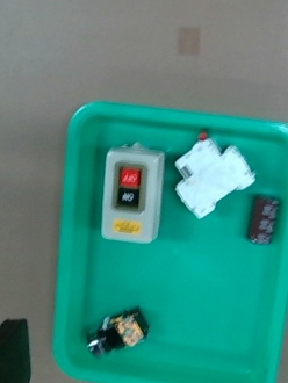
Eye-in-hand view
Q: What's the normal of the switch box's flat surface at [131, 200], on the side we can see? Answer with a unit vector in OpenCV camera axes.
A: x=-0.17, y=0.21, z=-0.96
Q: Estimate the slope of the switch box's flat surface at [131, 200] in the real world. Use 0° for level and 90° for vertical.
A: 2 degrees
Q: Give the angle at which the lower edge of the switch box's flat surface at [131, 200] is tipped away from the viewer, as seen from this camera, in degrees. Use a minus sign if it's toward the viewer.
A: 14
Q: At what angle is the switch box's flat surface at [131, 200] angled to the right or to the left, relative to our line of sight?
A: 11 degrees left
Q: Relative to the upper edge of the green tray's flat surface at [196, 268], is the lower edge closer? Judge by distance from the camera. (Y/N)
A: N
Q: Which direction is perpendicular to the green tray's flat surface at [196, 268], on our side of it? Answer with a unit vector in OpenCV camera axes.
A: x=-0.20, y=0.21, z=-0.96
